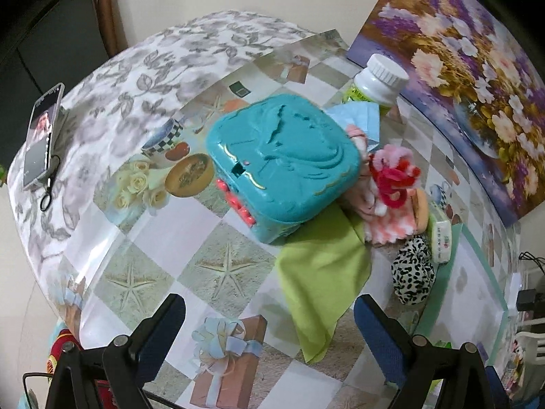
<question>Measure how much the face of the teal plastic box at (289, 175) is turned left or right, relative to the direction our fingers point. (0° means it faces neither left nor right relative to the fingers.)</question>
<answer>right by 6 deg</answer>
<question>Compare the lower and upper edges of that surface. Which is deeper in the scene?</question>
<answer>upper</answer>
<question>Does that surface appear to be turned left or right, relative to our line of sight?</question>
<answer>right</answer>
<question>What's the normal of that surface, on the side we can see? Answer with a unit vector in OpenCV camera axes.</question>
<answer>x=0.13, y=-0.32, z=-0.94</answer>
